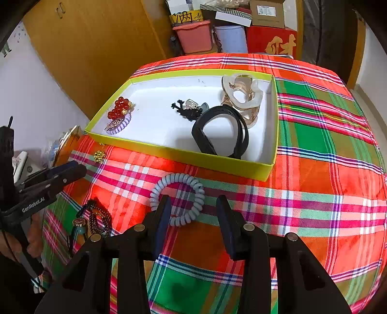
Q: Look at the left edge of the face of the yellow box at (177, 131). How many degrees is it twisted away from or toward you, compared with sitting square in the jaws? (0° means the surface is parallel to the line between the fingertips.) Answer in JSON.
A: {"direction": "away", "degrees": 14}
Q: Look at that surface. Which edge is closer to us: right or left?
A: The right edge
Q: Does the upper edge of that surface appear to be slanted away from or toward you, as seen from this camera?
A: Away
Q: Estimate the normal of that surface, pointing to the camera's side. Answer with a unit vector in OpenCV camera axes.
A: [-0.23, -0.51, -0.83]
